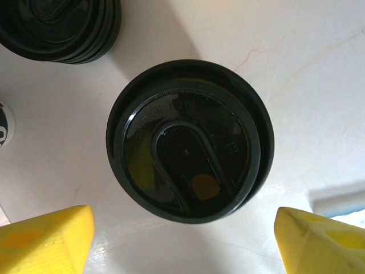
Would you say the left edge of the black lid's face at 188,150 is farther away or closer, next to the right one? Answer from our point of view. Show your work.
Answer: Normal (right, down, forward): x=-0.16, y=0.29, z=-0.94
Result: Farther away
